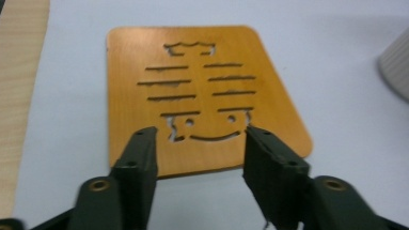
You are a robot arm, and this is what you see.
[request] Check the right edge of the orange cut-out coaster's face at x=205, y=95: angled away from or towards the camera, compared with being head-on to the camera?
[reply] away
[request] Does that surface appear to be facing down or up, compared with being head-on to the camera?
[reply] up
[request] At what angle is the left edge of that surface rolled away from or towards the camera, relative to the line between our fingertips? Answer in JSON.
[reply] {"direction": "towards", "degrees": 6}
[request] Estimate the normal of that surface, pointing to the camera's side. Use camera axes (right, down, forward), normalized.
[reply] [0.19, -0.57, -0.80]
